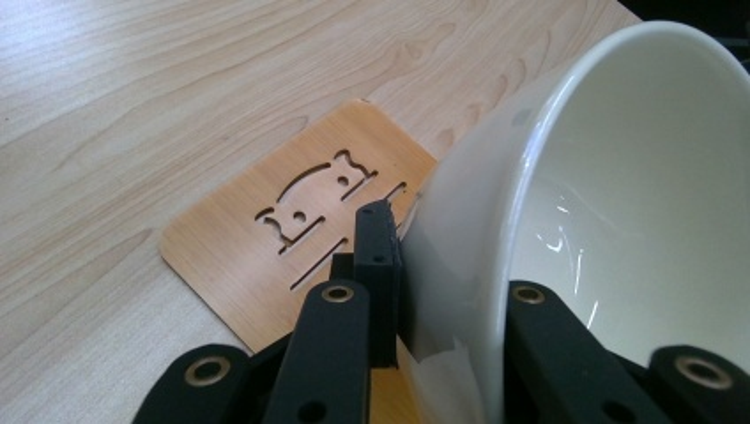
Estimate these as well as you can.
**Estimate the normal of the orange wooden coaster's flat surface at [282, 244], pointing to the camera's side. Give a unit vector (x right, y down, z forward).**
x=0.29, y=-0.44, z=-0.85

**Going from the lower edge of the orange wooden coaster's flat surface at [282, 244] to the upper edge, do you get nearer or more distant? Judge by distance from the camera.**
more distant

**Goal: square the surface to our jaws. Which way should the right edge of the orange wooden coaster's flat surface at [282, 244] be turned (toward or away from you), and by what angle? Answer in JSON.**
{"turn": "toward", "degrees": 17}

